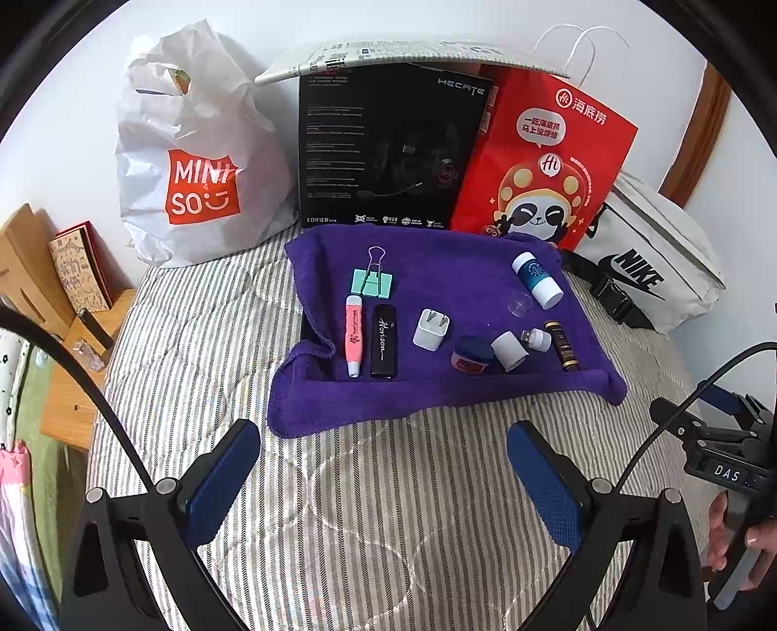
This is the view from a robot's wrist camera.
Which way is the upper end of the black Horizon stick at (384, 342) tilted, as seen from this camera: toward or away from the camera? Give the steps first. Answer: Ends: upper (385, 304); lower (383, 379)
Axis, lower to upper (right, down, forward): (0.01, -0.80, 0.60)
Result: away from the camera
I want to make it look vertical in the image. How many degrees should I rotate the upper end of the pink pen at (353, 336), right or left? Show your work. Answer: Ends: upper (354, 295); lower (353, 377)
Result: 0°
